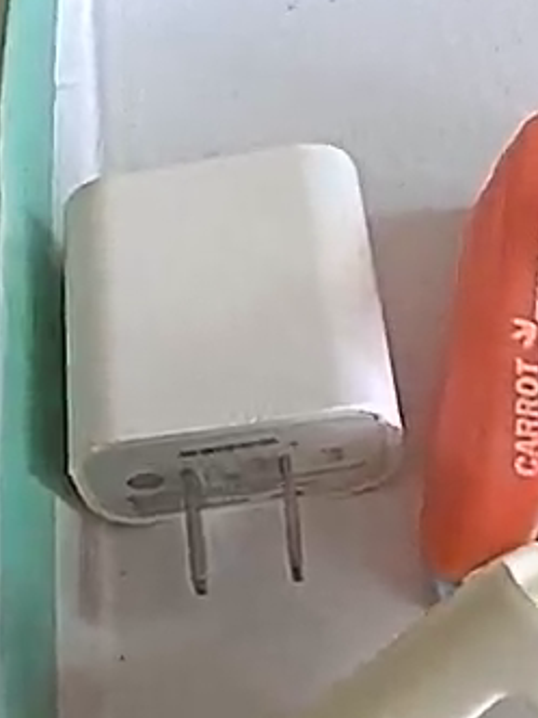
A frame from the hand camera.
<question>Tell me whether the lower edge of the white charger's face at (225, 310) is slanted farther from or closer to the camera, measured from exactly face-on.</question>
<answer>closer to the camera</answer>
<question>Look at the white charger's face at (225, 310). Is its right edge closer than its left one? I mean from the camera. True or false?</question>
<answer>true</answer>
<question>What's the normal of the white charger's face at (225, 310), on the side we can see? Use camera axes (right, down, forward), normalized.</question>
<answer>x=-0.09, y=-0.46, z=-0.88</answer>
